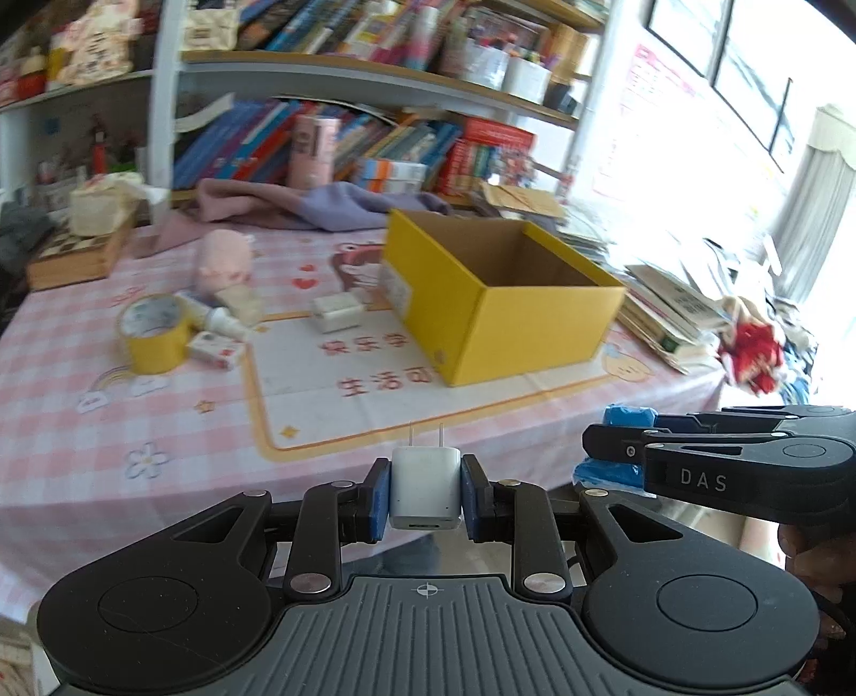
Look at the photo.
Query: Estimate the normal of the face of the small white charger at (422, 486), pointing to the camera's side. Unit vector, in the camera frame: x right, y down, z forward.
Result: [0.02, -0.66, -0.75]
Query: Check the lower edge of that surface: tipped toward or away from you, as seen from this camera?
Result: Toward me.
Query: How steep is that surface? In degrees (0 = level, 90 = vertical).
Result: 17°.
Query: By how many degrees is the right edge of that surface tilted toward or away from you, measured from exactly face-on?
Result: 0°.
